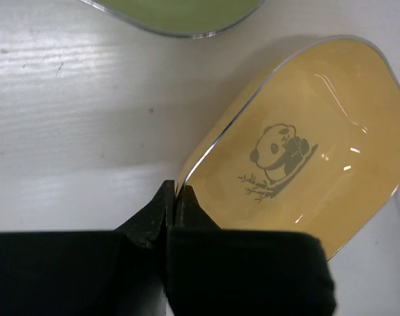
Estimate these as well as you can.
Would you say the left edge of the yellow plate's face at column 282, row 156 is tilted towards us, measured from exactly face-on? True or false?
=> True
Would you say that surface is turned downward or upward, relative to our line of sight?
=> Downward
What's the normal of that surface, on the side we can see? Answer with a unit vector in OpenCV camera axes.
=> (0.26, 0.39, -0.88)
